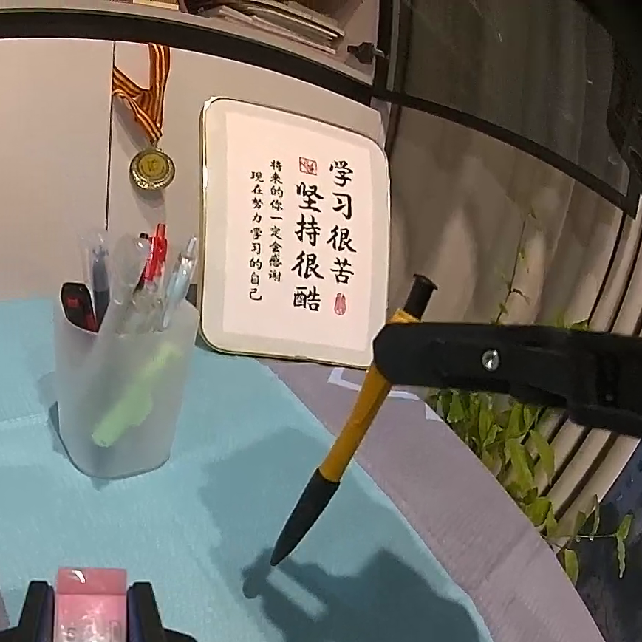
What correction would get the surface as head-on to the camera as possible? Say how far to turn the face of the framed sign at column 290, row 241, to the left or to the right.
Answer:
Turn it left by 26°.
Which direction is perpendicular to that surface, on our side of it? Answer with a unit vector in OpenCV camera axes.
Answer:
[0.48, 0.04, -0.88]
